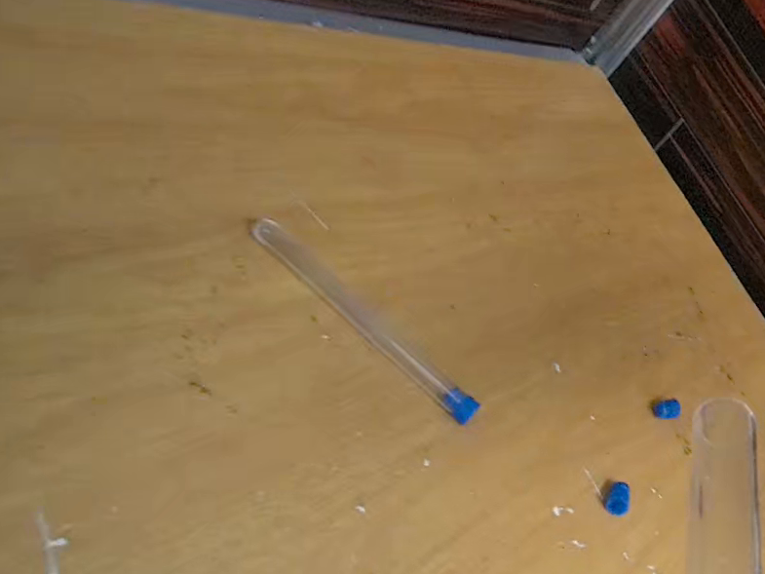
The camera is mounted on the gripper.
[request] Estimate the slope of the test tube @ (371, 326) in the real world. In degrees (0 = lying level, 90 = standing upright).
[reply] 1 degree
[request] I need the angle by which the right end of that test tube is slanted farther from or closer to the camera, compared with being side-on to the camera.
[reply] Closer to the camera by 7 degrees
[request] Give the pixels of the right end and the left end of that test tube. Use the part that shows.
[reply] (470, 418) and (256, 220)
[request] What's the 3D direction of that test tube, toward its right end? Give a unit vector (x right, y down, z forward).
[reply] (0.71, 0.69, -0.14)
